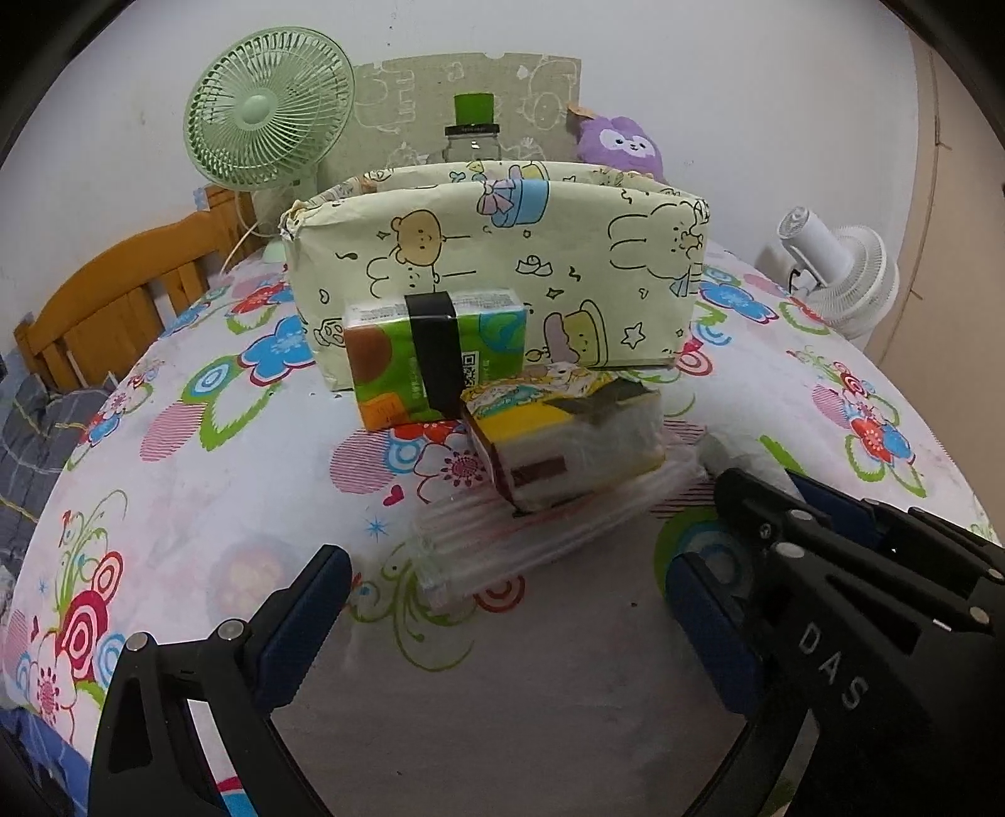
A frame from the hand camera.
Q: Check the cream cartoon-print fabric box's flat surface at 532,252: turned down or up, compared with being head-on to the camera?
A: down
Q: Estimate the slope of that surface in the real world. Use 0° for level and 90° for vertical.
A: 89 deg
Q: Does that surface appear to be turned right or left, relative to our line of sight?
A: right
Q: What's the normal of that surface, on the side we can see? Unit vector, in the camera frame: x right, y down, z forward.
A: x=0.13, y=0.65, z=-0.75
